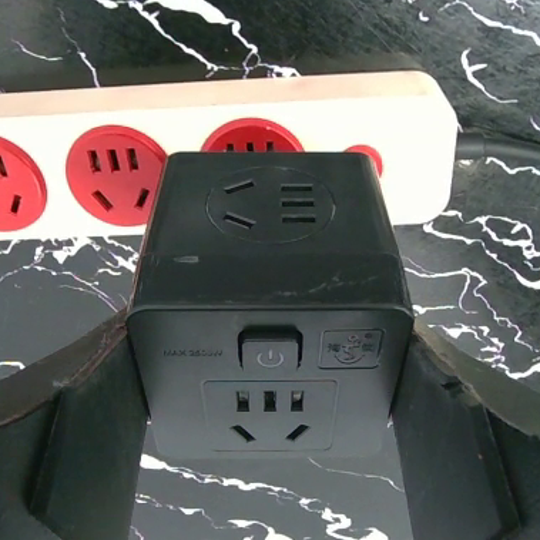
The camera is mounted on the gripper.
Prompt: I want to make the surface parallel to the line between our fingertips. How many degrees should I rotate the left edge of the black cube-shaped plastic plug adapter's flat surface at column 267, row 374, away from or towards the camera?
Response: 0°

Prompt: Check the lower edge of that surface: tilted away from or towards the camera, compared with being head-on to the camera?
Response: Away from the camera

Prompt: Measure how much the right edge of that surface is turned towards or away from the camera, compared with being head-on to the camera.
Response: 2° towards the camera

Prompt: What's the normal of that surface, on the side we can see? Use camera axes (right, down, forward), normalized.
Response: x=-0.02, y=0.61, z=-0.79

